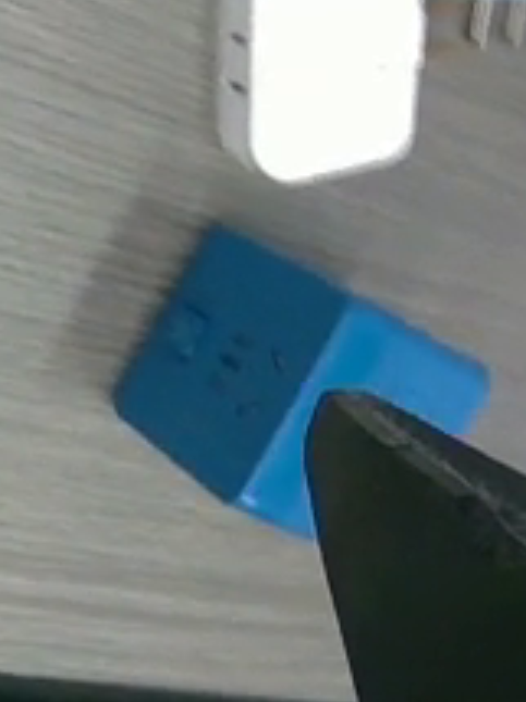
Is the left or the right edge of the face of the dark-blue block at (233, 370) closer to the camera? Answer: right
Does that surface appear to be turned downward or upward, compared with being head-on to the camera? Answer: up
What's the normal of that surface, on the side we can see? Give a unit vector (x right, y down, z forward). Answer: x=-0.62, y=-0.32, z=-0.72
